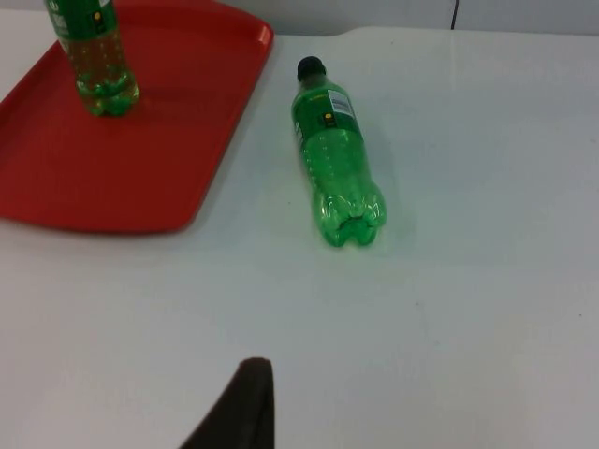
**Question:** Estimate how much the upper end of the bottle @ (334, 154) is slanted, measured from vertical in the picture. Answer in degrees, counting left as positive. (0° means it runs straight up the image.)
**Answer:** 15

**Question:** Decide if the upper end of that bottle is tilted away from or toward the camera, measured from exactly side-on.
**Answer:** Away from the camera

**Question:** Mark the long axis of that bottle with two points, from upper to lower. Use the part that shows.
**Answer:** (308, 57) and (358, 246)

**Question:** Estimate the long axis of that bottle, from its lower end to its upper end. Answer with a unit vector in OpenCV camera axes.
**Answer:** (-0.17, -0.81, 0.56)

